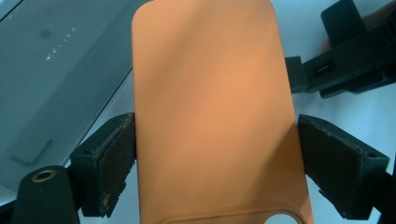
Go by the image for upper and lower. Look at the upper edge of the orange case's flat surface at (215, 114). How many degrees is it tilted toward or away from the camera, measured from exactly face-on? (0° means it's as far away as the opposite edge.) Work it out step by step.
Normal (right, down, forward): (-0.01, -0.18, -0.98)
Result: 10 deg away.
